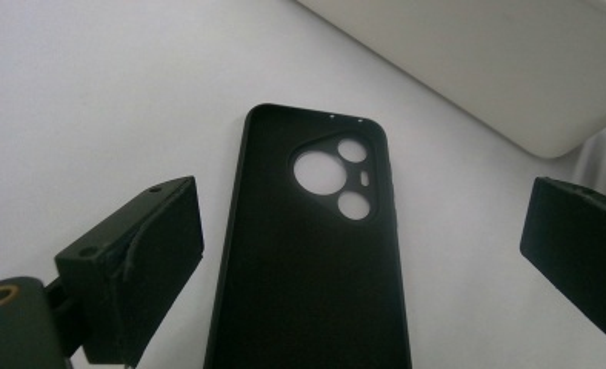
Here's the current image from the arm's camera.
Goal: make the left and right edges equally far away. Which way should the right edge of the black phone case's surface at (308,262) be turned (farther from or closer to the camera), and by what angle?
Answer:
turn it 11 degrees closer to the camera
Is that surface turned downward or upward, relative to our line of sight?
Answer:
upward
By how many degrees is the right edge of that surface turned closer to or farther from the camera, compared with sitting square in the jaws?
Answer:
13 degrees farther from the camera
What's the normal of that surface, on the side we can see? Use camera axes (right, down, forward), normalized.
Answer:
x=0.17, y=-0.52, z=-0.84
